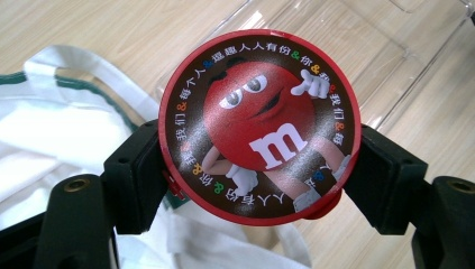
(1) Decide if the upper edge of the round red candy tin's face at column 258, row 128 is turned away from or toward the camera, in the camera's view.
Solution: Away.
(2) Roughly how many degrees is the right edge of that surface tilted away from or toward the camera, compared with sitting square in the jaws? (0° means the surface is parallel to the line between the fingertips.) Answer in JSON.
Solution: {"direction": "away", "degrees": 1}
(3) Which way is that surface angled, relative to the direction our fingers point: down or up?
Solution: Up.
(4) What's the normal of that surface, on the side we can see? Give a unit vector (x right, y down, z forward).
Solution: (0.01, -0.11, -0.99)
